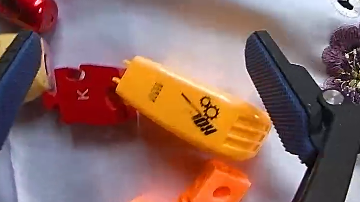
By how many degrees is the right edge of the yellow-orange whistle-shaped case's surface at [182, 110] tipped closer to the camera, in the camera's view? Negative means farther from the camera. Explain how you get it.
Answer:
Normal (right, down, forward): x=-0.20, y=0.02, z=-0.98
Result: 11
